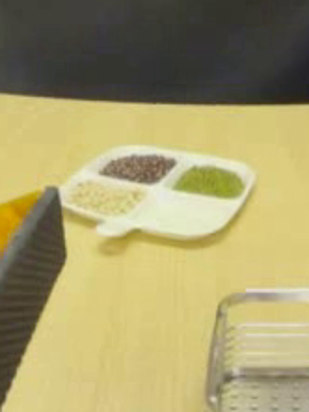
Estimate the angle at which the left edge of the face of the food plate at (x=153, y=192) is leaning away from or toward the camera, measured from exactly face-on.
2 deg away from the camera
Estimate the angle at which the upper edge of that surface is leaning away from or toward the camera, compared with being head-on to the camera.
57 deg away from the camera
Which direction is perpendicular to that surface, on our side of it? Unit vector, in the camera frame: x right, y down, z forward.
x=-0.02, y=-0.82, z=-0.57
